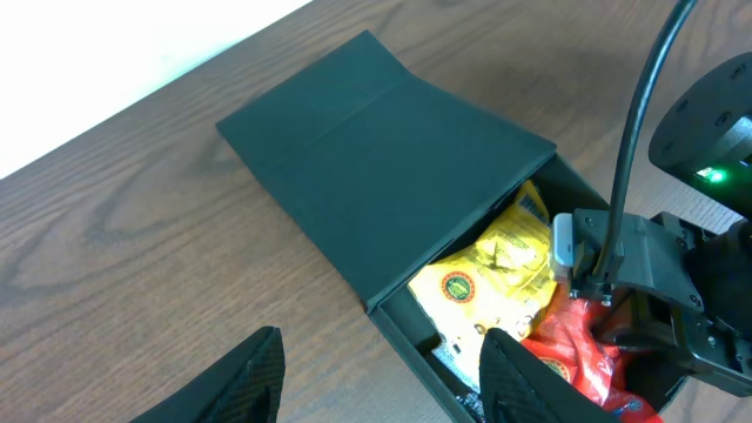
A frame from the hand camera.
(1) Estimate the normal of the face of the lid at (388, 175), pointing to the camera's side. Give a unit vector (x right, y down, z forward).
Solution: (-0.22, -0.60, -0.76)
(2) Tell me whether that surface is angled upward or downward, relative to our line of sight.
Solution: Up
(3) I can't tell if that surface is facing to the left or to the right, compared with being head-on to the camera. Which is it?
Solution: Left
